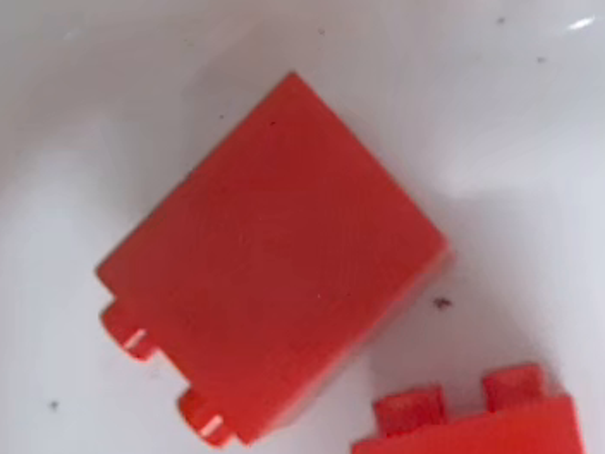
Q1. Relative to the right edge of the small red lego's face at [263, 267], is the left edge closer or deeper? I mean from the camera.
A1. Deeper.

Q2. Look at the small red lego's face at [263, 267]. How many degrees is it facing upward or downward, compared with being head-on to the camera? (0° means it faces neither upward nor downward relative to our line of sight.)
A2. Upward by 2 degrees.

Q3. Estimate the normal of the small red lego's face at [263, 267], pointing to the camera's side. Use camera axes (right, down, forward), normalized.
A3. [-0.16, -0.06, -0.99]

